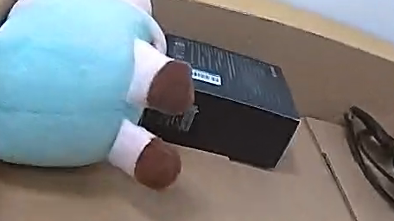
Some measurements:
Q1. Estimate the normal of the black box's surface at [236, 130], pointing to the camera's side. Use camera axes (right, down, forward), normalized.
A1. (0.06, 0.43, -0.90)

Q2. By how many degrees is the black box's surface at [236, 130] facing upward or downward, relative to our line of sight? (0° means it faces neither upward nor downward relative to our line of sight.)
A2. 28° down

